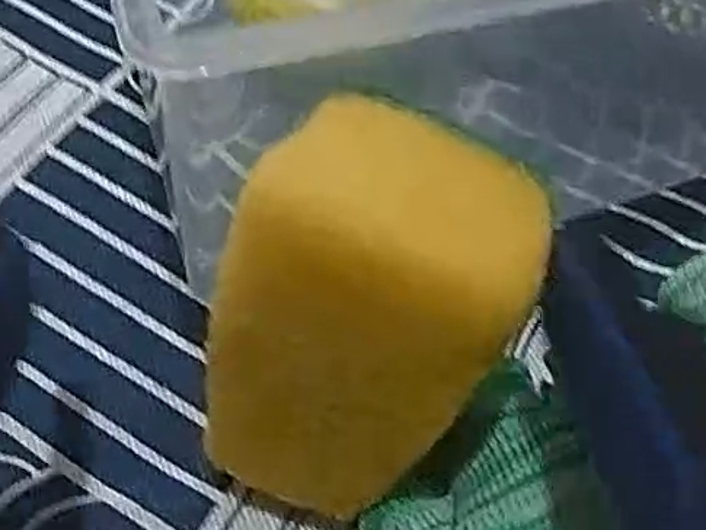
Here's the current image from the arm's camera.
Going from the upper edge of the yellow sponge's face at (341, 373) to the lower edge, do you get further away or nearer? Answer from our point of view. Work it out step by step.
Normal (right, down, forward): x=-0.22, y=0.67, z=-0.71
Result: Further away.
